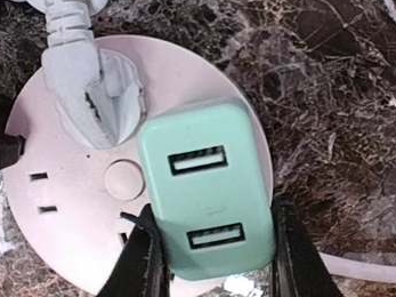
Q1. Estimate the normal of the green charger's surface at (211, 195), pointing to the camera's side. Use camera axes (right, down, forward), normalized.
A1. (-0.08, 0.14, -0.99)

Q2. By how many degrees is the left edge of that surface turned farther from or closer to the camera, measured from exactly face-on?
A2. 2 degrees farther from the camera

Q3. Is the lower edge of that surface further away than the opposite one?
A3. Yes

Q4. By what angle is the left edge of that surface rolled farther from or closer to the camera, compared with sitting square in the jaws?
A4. 0 degrees

